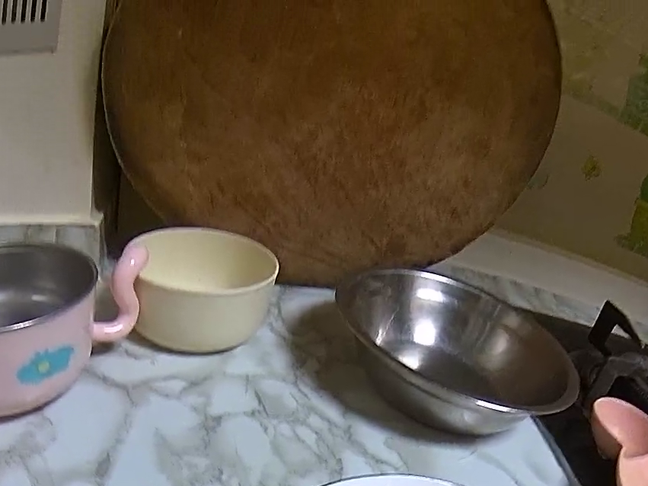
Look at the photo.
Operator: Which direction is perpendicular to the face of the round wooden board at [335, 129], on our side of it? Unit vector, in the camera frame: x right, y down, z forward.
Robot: [0.26, 0.44, -0.86]
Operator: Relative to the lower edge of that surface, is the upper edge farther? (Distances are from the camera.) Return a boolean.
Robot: false
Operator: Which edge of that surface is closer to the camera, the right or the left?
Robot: the left edge
